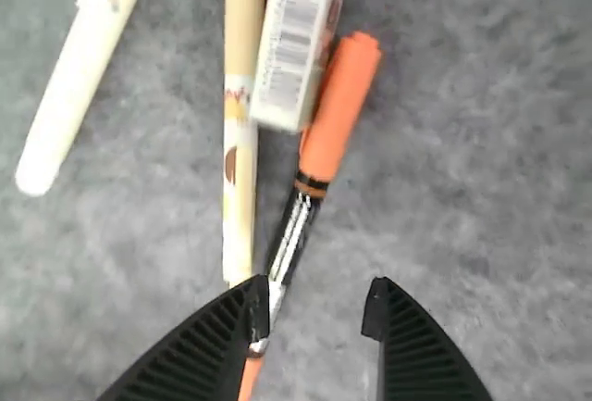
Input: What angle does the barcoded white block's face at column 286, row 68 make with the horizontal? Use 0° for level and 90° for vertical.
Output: 4 degrees
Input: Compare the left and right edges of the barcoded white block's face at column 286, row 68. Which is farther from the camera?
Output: the left edge
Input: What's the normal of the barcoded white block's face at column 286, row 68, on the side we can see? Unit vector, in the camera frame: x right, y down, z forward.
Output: (-0.13, 0.33, -0.94)
